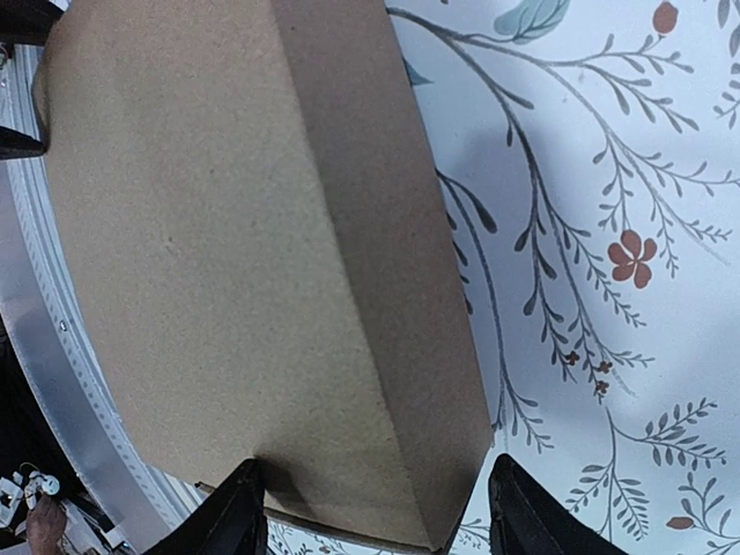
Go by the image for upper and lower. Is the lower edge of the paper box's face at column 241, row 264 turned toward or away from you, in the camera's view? Away.
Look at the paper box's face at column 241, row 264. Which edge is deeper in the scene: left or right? Left.
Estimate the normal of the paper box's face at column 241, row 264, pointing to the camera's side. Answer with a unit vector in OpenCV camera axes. x=-0.46, y=0.28, z=-0.84
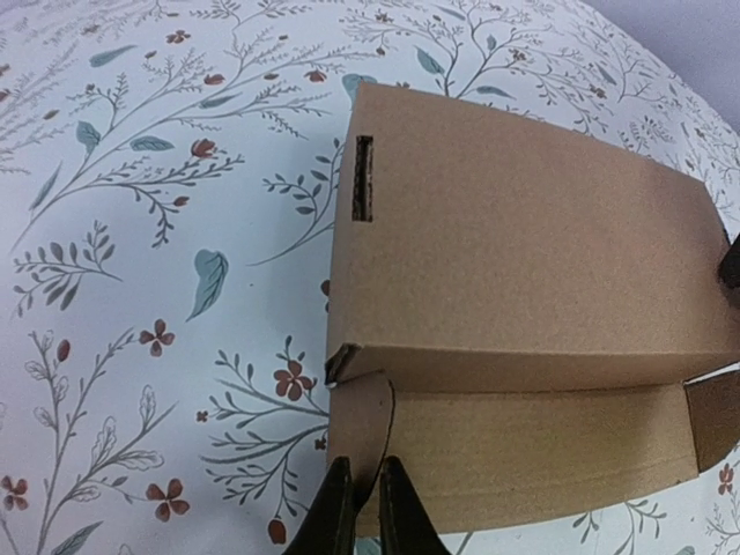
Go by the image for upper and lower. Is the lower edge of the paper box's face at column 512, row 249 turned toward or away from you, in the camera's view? Toward.
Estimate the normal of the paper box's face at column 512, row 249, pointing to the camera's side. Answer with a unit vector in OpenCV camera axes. x=0.16, y=-0.41, z=-0.90
